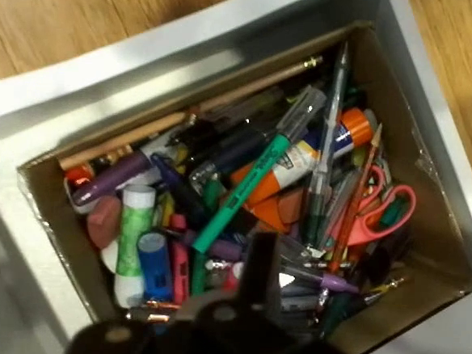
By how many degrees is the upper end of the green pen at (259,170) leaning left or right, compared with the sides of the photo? 38 deg right
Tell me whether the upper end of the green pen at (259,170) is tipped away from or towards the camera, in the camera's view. away
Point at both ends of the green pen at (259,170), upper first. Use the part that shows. (320,90) and (197,251)
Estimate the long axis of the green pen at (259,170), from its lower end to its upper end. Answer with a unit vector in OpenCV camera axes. x=0.60, y=-0.78, z=0.16
